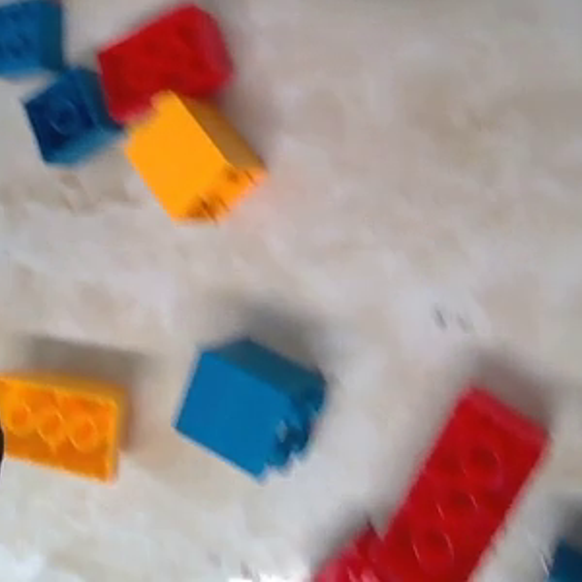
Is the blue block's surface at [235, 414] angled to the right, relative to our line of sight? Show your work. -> Normal (right, down, forward): (-0.41, 0.09, -0.91)
Result: no
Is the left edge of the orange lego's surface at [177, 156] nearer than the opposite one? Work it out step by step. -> Normal (right, down, forward): (-0.41, 0.08, -0.91)
Result: no
